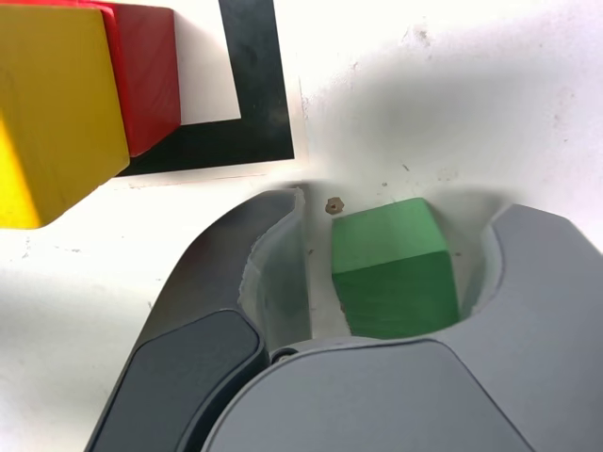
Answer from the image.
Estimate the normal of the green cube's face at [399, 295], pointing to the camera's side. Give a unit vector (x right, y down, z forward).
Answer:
(-0.10, 0.43, -0.90)
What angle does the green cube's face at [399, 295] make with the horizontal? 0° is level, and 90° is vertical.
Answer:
4 deg.
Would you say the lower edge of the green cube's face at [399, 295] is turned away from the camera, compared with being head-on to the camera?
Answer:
Yes.
